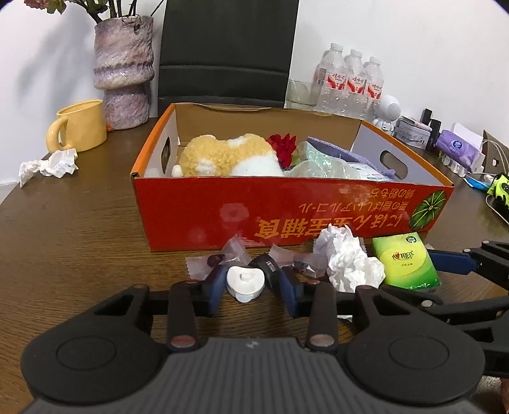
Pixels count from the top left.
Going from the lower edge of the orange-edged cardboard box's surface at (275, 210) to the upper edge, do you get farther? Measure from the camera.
no
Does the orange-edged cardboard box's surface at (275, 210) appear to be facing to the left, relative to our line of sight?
no
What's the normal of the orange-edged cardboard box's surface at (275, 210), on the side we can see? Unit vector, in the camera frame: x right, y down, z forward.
[0.18, 0.64, -0.75]
